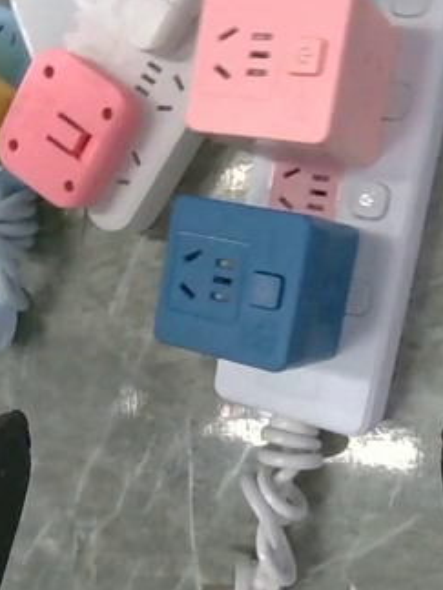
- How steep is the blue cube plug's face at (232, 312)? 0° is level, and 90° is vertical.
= 2 degrees
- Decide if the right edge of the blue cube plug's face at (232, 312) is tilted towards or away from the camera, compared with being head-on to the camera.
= Towards
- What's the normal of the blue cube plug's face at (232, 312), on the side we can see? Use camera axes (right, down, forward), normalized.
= [-0.47, -0.01, -0.88]
